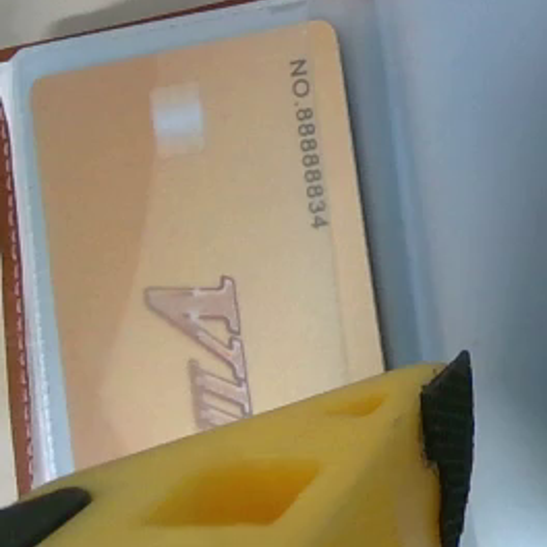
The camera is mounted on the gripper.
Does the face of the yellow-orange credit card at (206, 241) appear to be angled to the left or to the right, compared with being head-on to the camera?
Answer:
left
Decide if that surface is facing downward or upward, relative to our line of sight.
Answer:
down
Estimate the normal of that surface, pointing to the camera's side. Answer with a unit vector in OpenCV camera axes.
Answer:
x=-0.63, y=0.15, z=-0.77
